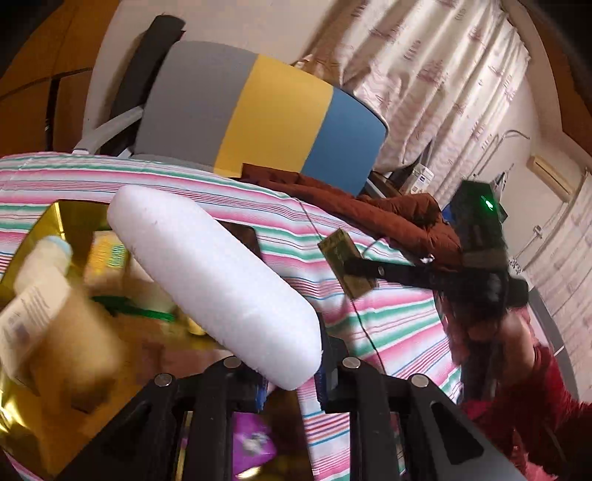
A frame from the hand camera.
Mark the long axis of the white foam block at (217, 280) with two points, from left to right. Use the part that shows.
(126, 182) and (319, 367)
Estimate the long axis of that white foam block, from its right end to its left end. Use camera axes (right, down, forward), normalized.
[-0.73, -0.68, -0.04]
